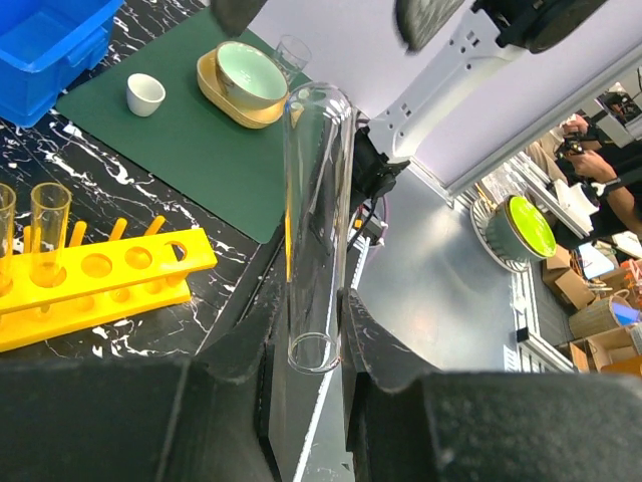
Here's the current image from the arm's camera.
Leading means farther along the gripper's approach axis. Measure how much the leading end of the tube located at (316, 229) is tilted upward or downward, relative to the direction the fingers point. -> 71 degrees up.
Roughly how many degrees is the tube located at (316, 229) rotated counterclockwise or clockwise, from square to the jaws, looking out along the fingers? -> 1 degree CW.
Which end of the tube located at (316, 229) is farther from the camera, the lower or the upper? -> Lower.
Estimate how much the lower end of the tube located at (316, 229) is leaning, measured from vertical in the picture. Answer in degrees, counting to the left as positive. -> 2
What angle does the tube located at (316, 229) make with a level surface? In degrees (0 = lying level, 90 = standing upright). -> 51 degrees.
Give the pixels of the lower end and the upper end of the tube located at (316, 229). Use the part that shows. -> (312, 372) and (321, 83)
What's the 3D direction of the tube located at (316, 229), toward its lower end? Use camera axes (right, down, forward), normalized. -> (-0.03, 0.87, 0.50)
